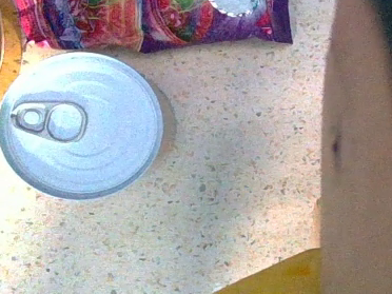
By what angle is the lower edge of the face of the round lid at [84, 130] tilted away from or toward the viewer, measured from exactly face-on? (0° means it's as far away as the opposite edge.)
0°
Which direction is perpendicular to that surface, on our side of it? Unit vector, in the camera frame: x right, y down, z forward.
(-0.06, 0.04, -1.00)
